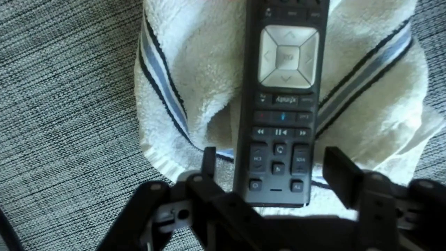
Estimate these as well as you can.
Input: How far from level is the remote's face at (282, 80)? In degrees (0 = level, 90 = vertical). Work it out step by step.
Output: Normal (right, down, forward): (0.05, 0.18, -0.98)
Up: (-0.04, 0.20, -0.98)
Result: 5°
